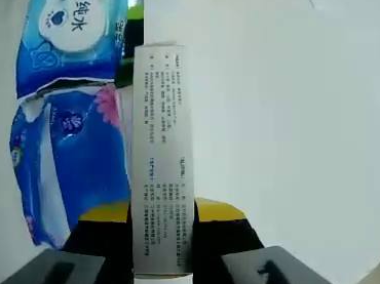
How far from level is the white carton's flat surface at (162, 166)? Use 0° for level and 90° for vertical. 11°.
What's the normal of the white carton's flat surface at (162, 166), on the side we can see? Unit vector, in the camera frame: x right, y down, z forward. [0.12, -0.24, -0.96]
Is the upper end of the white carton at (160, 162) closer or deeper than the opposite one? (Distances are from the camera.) Deeper.
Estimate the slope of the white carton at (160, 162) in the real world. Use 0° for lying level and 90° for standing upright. 11°.
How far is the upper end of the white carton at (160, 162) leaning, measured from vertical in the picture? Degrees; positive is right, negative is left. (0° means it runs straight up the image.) 0
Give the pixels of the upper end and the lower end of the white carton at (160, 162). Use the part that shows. (161, 44) and (160, 277)
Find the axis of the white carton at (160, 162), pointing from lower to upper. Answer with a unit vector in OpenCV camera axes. [-0.04, -0.97, 0.24]
